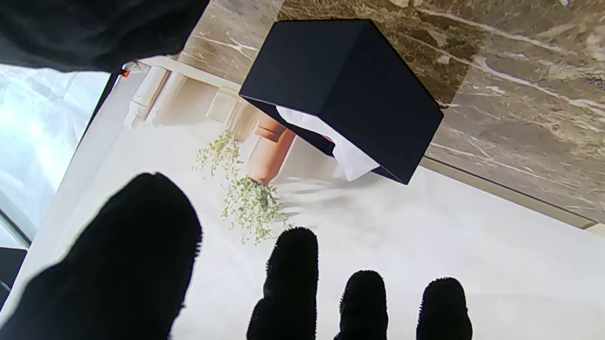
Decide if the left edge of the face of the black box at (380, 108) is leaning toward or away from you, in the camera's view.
toward
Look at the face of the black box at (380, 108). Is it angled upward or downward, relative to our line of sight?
down
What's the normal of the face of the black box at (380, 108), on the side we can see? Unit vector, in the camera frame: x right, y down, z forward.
x=0.59, y=0.21, z=-0.78
